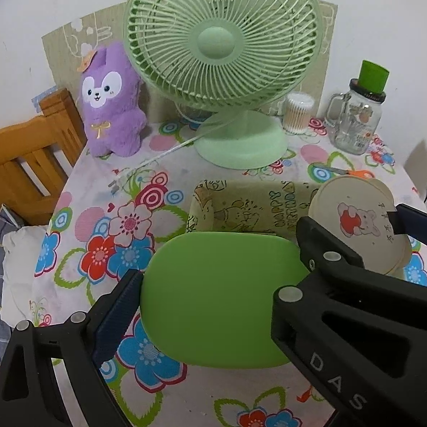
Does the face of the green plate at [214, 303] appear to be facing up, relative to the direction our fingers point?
Yes.
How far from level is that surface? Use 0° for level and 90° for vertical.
9°.
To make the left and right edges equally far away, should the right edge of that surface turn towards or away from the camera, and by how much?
Turn it away from the camera by 2°.
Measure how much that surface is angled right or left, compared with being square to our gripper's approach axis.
0°.
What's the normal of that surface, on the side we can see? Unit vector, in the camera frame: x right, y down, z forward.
(-0.04, -0.44, -0.90)
